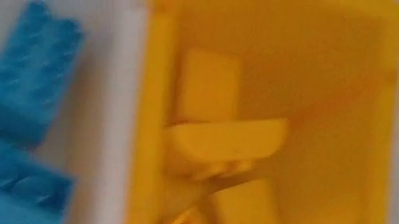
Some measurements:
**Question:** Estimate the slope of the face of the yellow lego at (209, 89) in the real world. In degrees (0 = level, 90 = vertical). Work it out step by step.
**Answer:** Normal (right, down, forward): [0.43, -0.33, -0.84]
Up: [0.43, -0.30, -0.85]
Result: 2 deg

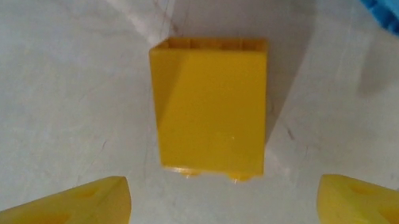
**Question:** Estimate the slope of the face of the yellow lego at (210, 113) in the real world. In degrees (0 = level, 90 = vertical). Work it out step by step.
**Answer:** Normal (right, down, forward): [-0.24, 0.43, -0.87]
Up: [-0.23, 0.44, -0.87]
Result: 1 deg

